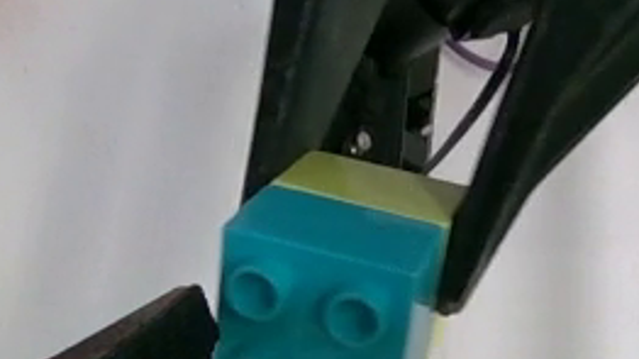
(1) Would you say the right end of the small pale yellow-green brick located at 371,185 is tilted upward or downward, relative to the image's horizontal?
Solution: down
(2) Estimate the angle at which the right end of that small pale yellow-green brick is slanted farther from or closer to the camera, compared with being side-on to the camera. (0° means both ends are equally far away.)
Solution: closer by 10 degrees
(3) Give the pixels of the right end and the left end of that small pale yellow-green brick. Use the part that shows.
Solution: 459,205 and 282,164
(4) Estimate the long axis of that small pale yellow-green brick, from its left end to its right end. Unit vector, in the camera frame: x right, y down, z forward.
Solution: [0.95, 0.22, -0.22]
